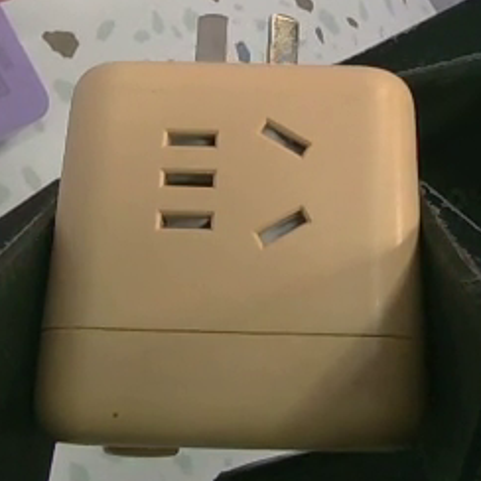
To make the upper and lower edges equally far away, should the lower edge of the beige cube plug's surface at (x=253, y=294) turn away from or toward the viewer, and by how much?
Turn it away from the viewer by 7°
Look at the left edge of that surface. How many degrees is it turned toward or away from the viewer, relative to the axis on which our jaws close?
Away by 1°
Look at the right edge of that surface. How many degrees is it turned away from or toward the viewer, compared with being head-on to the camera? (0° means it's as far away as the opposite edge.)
Toward by 2°
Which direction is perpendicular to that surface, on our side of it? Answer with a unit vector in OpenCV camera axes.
x=-0.05, y=-0.19, z=-0.98
